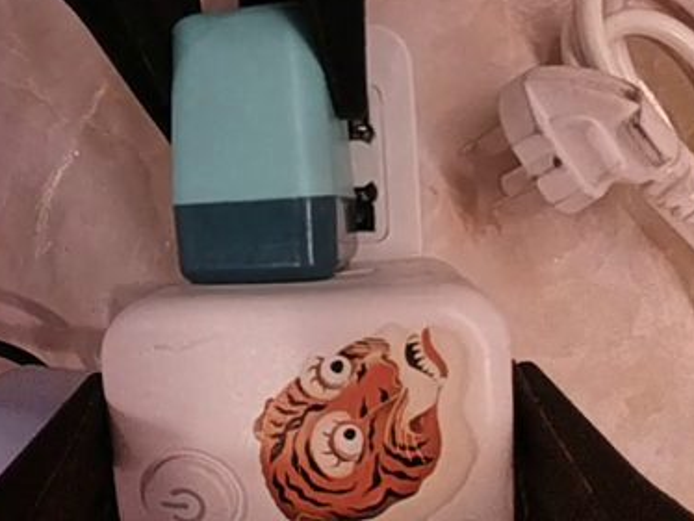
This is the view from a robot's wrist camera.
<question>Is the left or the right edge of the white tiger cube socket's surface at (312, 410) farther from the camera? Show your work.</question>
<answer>Normal (right, down, forward): (-0.08, 0.10, -0.99)
Result: Left.</answer>
